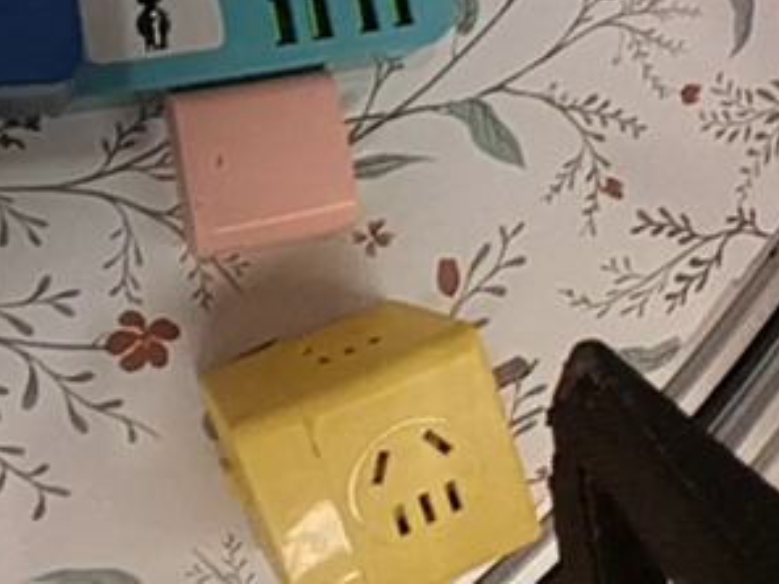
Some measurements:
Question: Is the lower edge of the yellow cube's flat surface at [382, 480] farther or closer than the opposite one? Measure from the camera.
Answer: farther

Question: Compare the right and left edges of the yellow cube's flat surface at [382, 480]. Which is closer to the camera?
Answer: left

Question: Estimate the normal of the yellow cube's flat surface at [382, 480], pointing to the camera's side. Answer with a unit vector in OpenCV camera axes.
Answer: x=0.32, y=0.11, z=-0.94

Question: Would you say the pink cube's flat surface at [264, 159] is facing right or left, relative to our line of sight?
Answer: right

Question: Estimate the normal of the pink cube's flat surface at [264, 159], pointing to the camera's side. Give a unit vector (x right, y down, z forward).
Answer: x=0.33, y=0.08, z=-0.94

